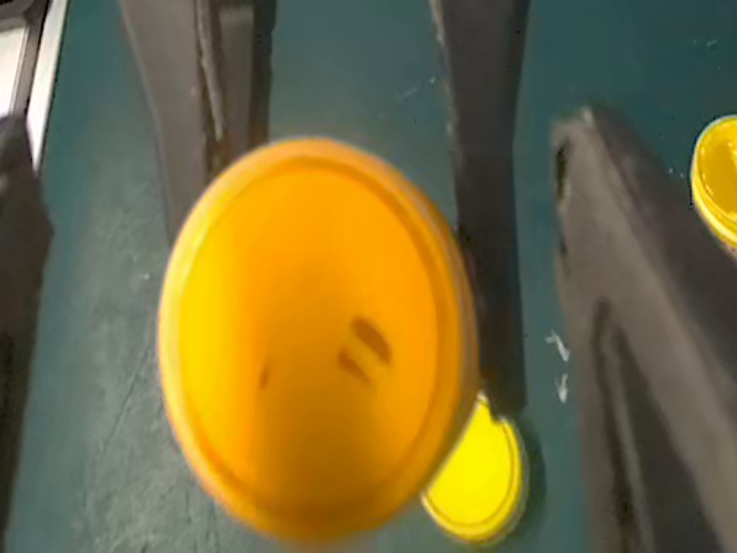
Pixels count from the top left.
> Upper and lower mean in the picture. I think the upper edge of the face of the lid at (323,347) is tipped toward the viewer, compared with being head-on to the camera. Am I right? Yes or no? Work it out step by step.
Normal (right, down, forward): x=0.03, y=0.14, z=-0.99
Result: yes
